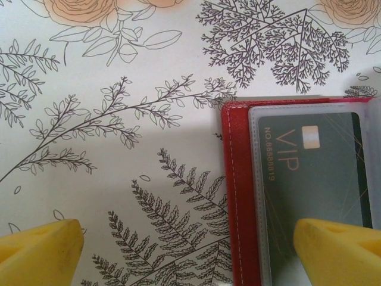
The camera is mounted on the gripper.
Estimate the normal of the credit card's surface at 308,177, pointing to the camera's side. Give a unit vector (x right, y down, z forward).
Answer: (0.10, -0.07, -0.99)
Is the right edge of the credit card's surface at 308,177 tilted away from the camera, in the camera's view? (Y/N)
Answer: Y
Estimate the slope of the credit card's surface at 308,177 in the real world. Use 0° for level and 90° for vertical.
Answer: 1 degree
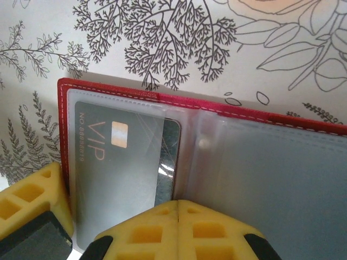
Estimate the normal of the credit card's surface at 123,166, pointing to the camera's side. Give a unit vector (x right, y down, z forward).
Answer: (-0.35, 0.22, -0.91)
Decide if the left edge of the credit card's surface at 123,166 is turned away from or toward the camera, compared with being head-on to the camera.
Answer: away
